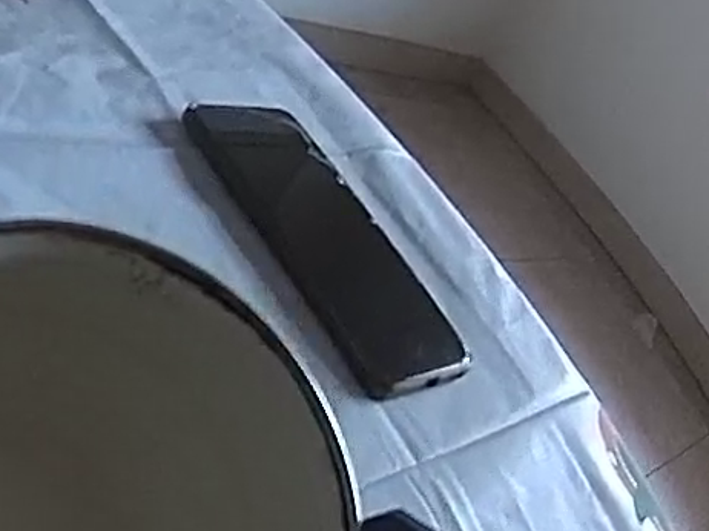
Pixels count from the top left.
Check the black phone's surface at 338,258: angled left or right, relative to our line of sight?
right
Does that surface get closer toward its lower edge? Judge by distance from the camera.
yes
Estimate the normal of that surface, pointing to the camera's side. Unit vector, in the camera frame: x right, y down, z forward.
[0.56, -0.67, -0.49]
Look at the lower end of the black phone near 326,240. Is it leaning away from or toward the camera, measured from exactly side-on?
toward
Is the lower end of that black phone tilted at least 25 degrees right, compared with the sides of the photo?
yes
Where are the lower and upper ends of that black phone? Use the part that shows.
433,399 and 208,88
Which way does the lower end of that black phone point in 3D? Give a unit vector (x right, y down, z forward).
[0.57, 0.73, -0.37]
